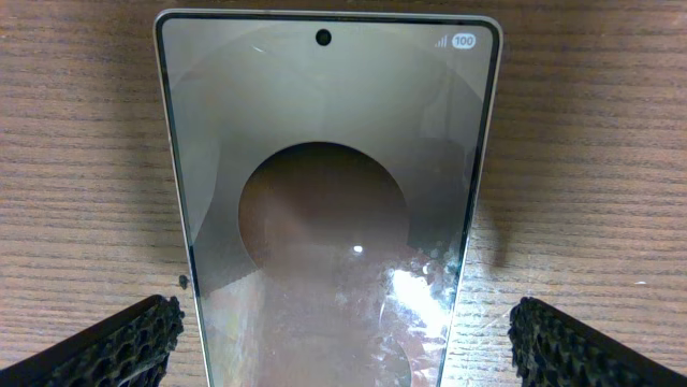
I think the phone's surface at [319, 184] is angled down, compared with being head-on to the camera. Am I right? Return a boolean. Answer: true
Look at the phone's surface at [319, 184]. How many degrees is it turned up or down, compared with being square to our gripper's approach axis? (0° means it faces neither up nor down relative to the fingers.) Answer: 4° up
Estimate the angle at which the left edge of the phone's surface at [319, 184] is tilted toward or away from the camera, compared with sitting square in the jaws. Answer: 2° away
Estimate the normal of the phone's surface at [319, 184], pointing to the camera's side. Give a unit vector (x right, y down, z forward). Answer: [-0.04, 0.38, -0.92]
